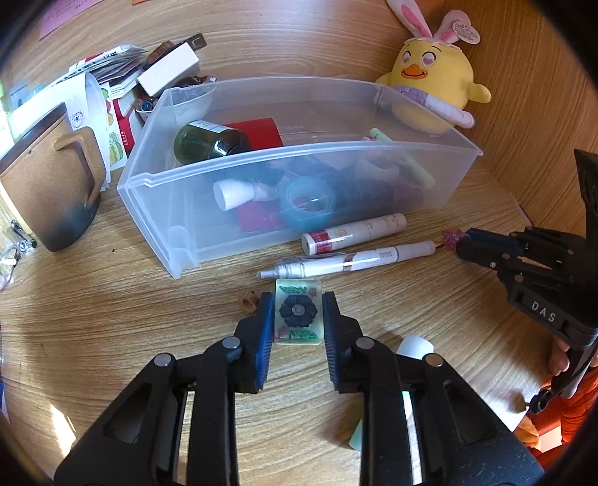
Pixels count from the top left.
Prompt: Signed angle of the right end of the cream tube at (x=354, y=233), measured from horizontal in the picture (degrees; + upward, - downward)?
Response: 15

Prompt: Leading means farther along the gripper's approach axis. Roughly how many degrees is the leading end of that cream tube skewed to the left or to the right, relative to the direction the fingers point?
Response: To the right by 71 degrees

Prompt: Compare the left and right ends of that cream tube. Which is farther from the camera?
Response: The right end

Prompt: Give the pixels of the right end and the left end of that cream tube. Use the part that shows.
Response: (x=406, y=219) and (x=303, y=248)

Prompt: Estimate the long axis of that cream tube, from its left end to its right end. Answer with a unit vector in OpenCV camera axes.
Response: x=0.93, y=-0.24, z=0.27

